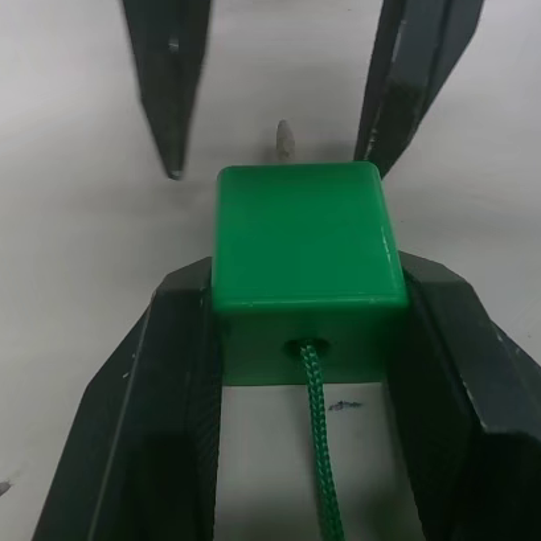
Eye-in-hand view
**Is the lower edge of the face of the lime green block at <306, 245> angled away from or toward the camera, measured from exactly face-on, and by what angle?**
36 degrees toward the camera

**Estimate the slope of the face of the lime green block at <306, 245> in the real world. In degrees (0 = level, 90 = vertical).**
1 degree

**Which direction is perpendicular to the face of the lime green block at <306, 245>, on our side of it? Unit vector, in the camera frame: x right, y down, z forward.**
(-0.04, -0.55, -0.84)

